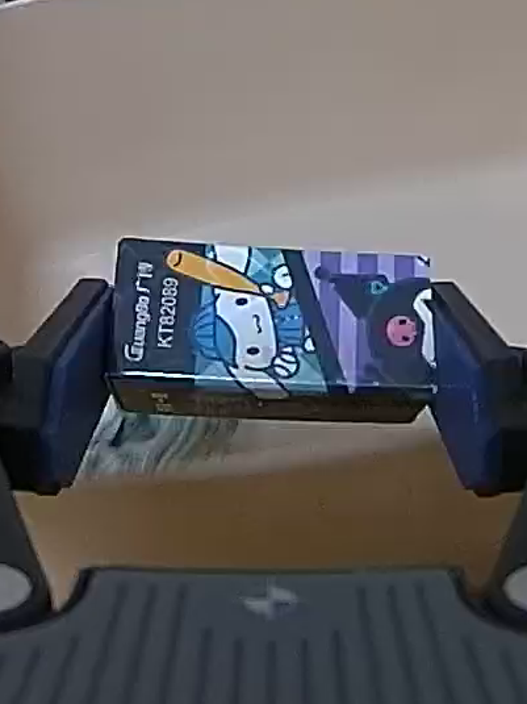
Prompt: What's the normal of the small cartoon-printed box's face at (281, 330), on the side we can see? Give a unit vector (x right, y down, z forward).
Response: (0.12, -0.36, -0.92)

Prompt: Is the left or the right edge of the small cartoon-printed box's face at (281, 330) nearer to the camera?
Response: left

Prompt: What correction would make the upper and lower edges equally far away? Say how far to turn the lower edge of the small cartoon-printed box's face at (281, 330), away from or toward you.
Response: turn it away from me by 23°

